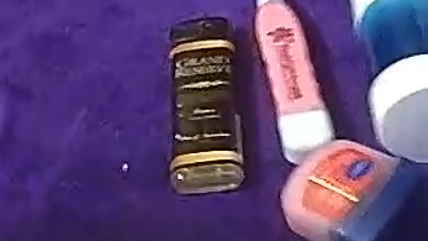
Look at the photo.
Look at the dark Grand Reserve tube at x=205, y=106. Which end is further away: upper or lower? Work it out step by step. Ends: upper x=203, y=17; lower x=206, y=195
Axis, lower to upper (right, down, forward): x=-0.02, y=-0.72, z=0.69
Result: upper
